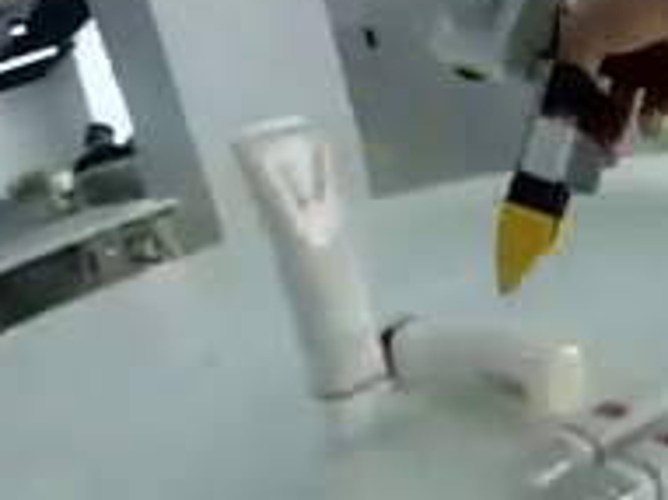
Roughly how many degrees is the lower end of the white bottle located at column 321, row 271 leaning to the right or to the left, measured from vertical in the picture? To the right by 16°
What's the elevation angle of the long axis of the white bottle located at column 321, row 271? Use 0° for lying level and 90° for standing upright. 88°
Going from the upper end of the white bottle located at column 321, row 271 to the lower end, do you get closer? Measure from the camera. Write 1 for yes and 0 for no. 0
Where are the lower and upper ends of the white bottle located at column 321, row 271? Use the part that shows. column 363, row 424 and column 274, row 121
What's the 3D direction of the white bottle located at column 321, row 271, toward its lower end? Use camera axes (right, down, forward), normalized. x=0.25, y=0.95, z=0.18
